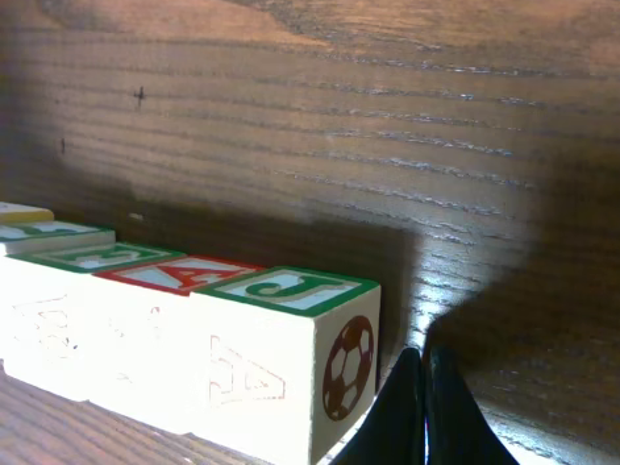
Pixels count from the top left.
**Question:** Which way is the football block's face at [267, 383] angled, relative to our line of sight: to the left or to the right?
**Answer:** left

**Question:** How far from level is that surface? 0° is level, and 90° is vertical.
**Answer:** 3°

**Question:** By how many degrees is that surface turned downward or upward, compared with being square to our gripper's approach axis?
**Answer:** up by 17°

